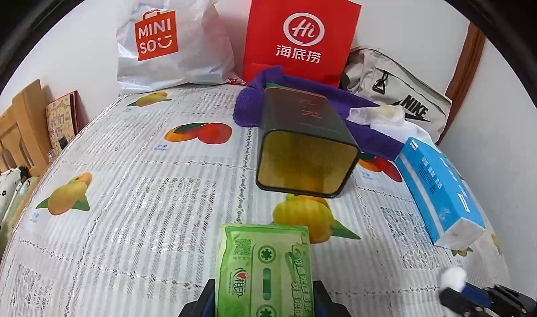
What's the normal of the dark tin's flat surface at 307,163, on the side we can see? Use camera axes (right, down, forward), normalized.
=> x=0.00, y=0.58, z=-0.81
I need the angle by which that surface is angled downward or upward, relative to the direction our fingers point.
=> Down by 41 deg.
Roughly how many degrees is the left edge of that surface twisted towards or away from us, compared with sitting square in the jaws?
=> Away by 1 deg.
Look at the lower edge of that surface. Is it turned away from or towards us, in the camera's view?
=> Away.
